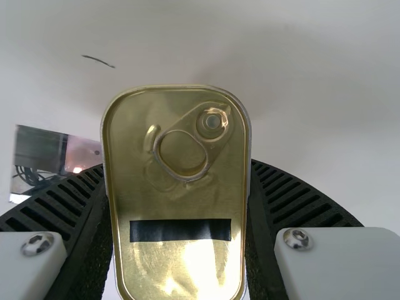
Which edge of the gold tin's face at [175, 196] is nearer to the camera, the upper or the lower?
upper
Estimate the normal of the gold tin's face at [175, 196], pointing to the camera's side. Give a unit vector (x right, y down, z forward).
x=0.01, y=0.13, z=-0.99
